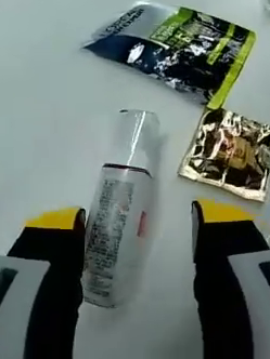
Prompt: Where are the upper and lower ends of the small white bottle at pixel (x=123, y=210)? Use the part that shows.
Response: (x=141, y=110) and (x=104, y=306)

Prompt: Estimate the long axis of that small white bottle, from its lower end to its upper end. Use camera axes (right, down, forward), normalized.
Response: (0.16, -0.95, 0.26)

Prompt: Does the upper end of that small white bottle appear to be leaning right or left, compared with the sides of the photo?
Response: right

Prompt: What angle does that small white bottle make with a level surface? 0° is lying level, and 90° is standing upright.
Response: 1°

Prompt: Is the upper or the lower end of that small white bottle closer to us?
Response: lower

